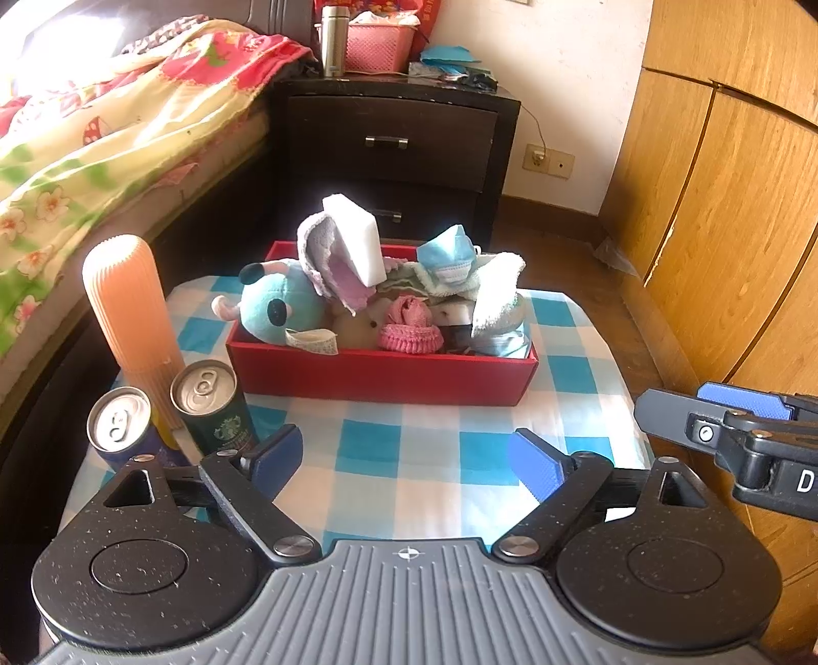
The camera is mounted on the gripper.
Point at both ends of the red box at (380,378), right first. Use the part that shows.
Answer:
(537,385) and (224,368)
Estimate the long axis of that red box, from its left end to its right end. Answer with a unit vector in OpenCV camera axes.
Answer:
x=0.99, y=0.06, z=0.08
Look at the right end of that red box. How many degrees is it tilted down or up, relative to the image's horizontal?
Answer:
down by 3 degrees
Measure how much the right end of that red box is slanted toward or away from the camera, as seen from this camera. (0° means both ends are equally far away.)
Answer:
away by 1 degree
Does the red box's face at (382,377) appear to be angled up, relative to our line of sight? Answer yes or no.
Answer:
no
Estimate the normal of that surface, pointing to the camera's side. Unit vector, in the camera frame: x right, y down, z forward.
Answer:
x=0.02, y=0.70, z=-0.72
